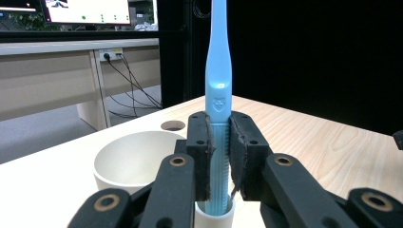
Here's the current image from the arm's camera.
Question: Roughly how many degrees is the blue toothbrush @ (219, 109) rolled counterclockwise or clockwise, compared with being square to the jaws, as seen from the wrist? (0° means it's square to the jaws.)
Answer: 2° counterclockwise

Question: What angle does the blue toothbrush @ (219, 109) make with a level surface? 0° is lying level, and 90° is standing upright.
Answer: 76°

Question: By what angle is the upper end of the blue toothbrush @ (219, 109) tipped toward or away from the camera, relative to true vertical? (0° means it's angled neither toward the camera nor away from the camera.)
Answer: 14° away from the camera

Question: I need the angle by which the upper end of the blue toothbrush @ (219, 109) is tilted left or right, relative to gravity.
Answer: 4° left

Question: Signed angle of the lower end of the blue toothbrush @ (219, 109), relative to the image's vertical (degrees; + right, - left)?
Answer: 1

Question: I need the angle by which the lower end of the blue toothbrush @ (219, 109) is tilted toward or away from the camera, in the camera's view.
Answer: 10° away from the camera

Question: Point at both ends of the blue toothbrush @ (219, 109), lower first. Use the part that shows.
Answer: (221, 215) and (217, 0)

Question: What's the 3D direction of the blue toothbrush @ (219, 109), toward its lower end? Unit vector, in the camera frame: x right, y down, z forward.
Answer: [0.03, 0.99, 0.16]

